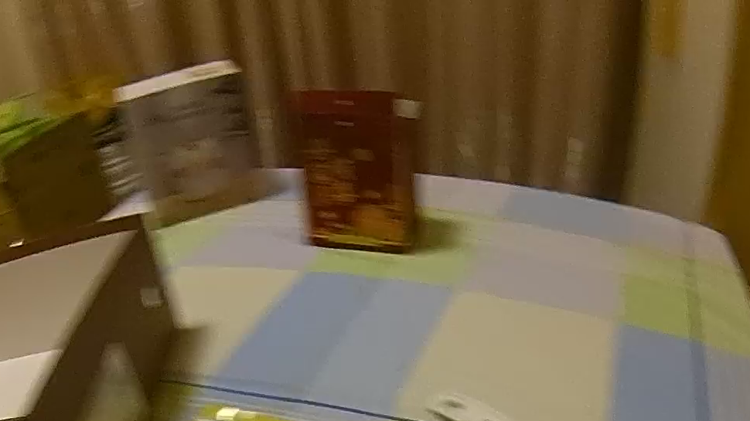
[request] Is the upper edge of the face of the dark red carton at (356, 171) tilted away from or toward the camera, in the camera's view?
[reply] toward
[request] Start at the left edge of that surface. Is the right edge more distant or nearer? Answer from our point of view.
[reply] nearer
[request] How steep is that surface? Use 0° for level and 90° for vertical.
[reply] 89 deg
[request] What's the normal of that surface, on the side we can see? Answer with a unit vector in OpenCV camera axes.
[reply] [-0.32, 0.36, -0.88]
